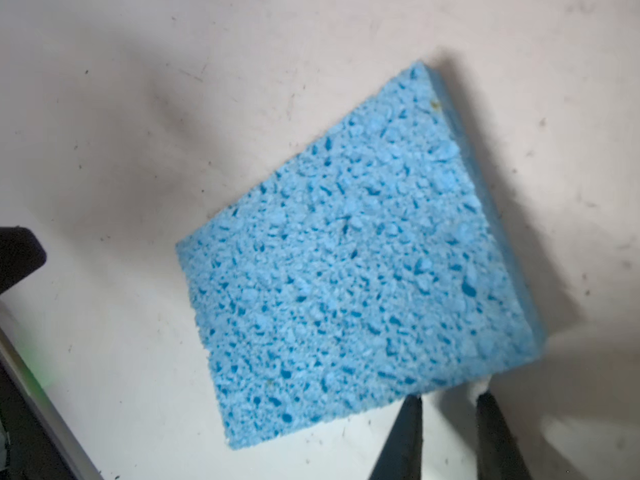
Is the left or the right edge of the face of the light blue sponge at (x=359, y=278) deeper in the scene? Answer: left
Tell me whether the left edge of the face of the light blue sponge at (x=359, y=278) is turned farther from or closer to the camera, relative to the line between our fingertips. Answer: farther
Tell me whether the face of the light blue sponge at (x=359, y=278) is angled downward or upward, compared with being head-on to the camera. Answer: down
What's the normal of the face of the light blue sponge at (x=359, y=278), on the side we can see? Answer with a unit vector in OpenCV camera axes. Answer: (-0.70, 0.09, -0.71)
